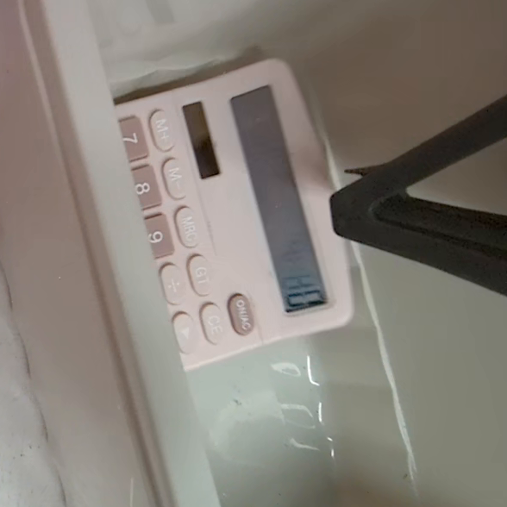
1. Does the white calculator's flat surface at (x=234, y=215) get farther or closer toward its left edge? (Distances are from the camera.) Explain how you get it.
Normal (right, down, forward): (0.62, -0.08, -0.78)
Result: closer
